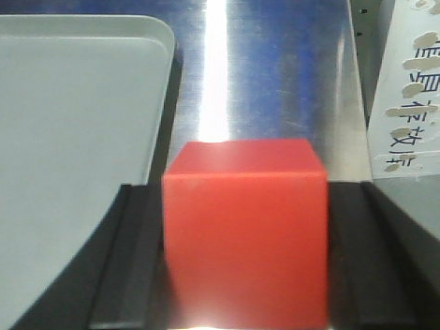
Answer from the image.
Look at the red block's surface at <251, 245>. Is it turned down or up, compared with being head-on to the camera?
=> down
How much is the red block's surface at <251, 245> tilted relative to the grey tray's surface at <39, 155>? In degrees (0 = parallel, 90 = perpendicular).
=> 46°
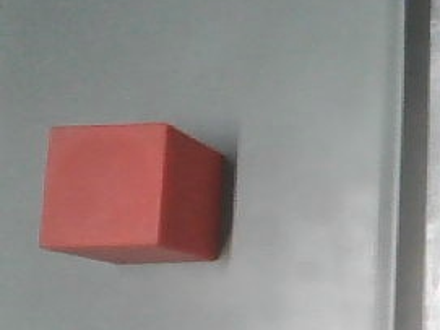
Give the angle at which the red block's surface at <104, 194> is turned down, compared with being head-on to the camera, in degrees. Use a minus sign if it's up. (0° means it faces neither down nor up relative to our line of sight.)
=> -12
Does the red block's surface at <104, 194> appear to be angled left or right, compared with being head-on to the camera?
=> left
